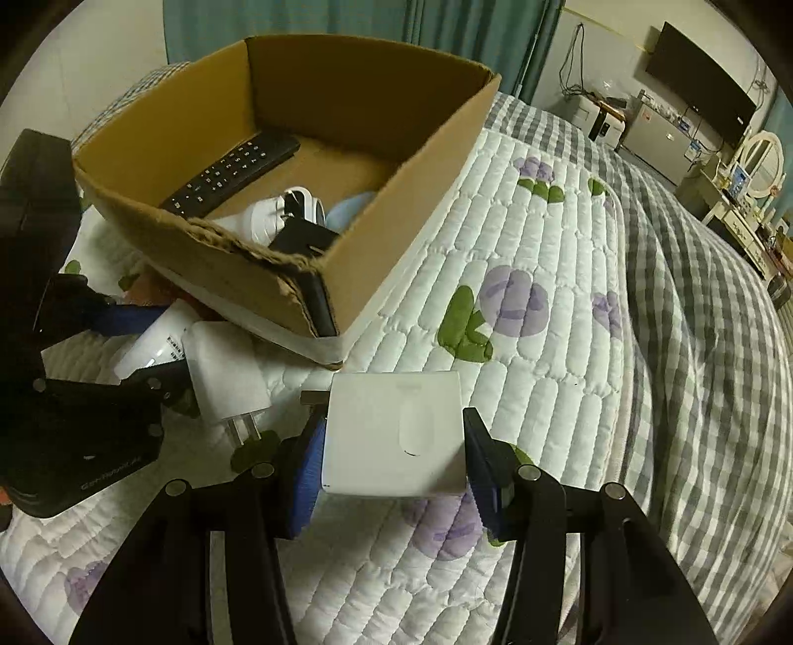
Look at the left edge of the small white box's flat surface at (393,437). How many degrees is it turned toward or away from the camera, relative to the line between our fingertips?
5° away
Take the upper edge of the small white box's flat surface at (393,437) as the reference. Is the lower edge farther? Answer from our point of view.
no
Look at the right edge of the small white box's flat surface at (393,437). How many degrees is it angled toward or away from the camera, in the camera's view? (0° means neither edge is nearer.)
5° toward
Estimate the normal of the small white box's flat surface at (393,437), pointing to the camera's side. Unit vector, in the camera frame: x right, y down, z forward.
(-0.08, -0.56, -0.82)
